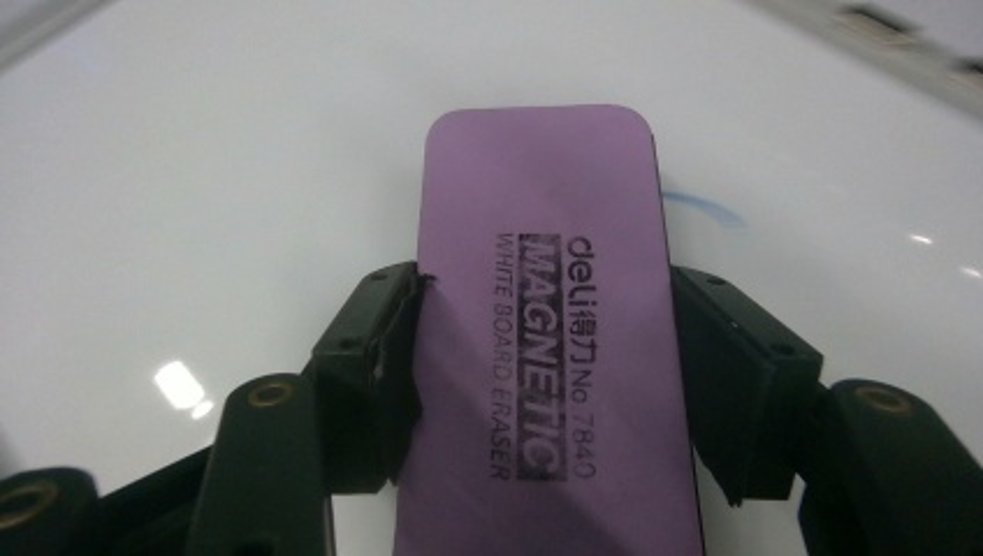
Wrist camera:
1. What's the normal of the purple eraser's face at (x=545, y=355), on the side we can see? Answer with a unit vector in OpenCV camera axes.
x=-0.08, y=-0.32, z=-0.94
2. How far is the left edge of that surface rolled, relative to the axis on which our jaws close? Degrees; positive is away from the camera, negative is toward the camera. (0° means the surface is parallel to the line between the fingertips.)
5
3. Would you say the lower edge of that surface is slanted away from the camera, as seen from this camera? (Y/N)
N
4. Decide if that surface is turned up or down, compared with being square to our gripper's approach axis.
up
